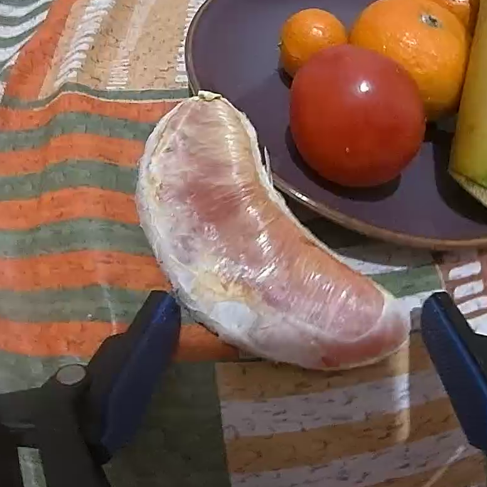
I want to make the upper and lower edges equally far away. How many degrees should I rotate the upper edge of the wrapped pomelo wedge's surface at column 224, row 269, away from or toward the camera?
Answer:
Turn it 1 deg toward the camera
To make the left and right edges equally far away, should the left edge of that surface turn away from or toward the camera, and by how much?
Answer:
Turn it 9 deg toward the camera
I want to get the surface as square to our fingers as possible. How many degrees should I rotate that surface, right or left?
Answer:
Turn it 2 deg left
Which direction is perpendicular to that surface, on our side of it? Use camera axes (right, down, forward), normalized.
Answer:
(-0.11, -0.08, -0.99)
